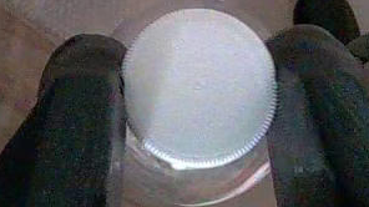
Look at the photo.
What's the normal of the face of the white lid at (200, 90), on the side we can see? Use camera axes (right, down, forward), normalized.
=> (0.02, -0.06, -1.00)
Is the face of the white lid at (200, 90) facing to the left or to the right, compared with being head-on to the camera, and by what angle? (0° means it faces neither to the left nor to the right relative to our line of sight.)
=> 3 degrees right
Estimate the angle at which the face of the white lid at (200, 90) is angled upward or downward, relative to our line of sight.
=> 5 degrees up
